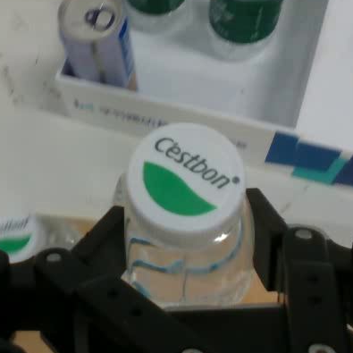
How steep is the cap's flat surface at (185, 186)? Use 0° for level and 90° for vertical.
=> 13°.
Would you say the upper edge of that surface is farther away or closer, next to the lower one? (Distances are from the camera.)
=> Farther away.
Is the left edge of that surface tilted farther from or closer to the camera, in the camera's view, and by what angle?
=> 1° closer.
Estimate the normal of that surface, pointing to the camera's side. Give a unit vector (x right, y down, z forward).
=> [-0.01, -0.54, -0.84]
